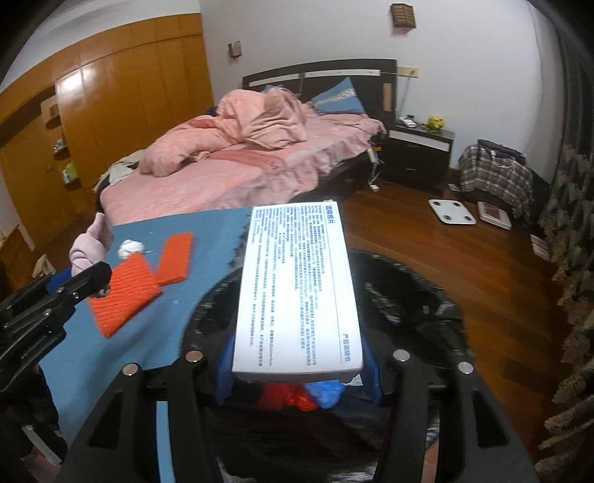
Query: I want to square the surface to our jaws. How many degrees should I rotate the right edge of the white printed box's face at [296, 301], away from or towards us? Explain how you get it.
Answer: Normal (right, down, forward): x=-0.08, y=-0.64, z=-0.76
Line between the fingertips: x=1.00, y=0.00, z=0.00
Result: turn it away from us by 5°
